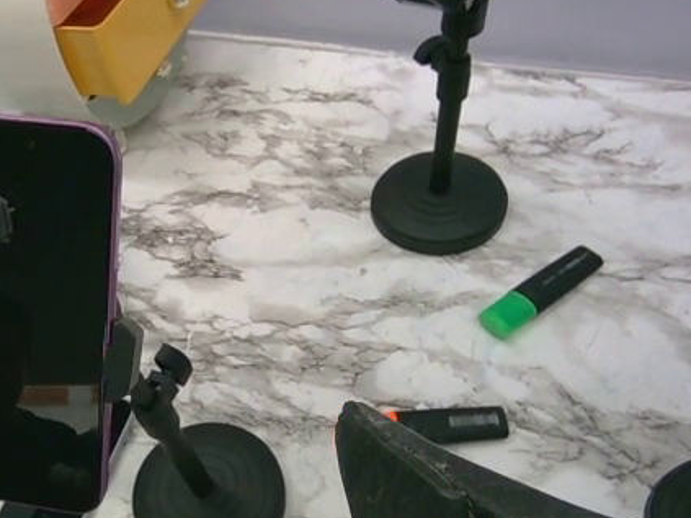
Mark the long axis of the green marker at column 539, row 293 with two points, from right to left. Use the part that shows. column 596, row 253 and column 486, row 330
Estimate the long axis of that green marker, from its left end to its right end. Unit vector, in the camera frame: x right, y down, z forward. x=0.76, y=-0.50, z=0.42
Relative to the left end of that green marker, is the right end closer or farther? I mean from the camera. Farther.
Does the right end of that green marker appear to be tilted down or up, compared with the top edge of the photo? Up.
